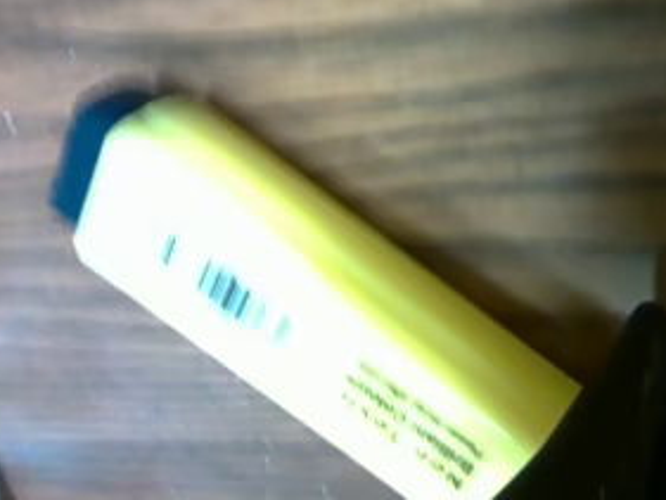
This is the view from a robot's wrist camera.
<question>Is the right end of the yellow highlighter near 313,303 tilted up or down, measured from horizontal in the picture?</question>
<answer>Down</answer>
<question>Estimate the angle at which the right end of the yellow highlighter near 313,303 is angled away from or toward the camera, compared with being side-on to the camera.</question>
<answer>18 deg toward</answer>
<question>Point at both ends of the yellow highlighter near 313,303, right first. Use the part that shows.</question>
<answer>529,466 and 68,117</answer>
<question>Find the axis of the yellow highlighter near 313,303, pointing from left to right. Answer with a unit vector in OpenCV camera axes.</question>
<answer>(0.73, 0.61, -0.30)</answer>
